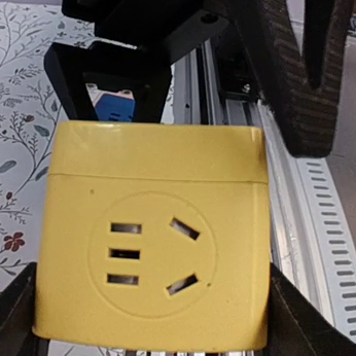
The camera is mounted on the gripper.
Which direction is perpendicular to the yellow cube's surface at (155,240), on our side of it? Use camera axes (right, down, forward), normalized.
x=0.03, y=-0.20, z=-0.98
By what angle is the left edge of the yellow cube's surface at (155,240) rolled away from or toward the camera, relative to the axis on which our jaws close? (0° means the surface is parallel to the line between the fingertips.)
3° away
